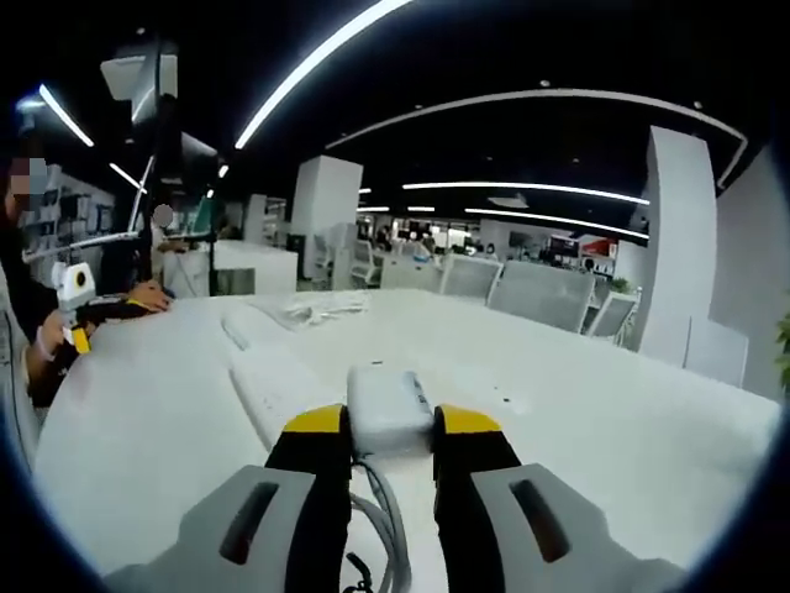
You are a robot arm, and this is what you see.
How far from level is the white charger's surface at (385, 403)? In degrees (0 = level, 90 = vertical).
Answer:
7°
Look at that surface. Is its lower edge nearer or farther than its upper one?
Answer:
nearer
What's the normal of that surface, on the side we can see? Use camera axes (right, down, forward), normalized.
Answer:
x=0.04, y=-0.95, z=-0.30
